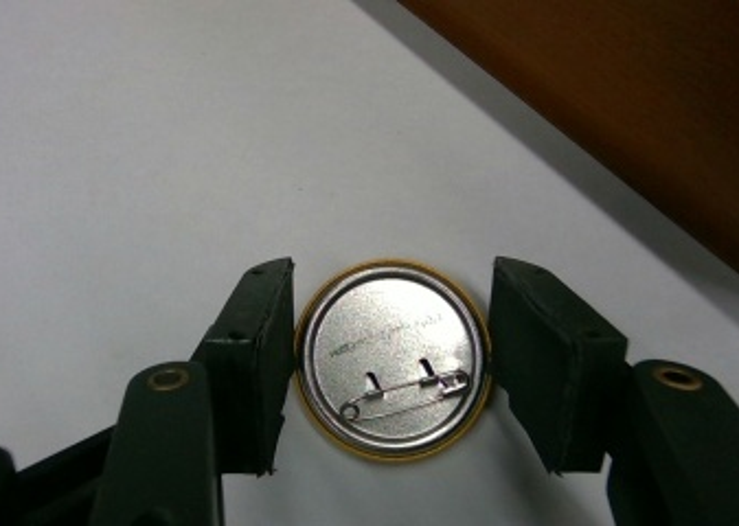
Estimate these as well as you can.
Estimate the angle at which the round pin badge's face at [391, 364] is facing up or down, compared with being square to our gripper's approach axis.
38 deg up

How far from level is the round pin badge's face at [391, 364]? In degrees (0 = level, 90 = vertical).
3 deg

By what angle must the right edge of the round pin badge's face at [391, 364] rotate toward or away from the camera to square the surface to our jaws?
turn it 4 deg away from the camera

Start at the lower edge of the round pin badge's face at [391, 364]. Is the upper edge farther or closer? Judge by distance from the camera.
farther

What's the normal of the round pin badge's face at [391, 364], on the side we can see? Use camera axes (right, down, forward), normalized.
(-0.03, -0.35, -0.94)

